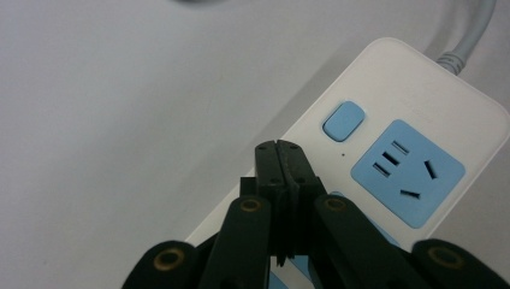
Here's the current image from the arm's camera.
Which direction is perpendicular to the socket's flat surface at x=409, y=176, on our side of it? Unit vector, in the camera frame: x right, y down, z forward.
[-0.12, -0.23, -0.97]
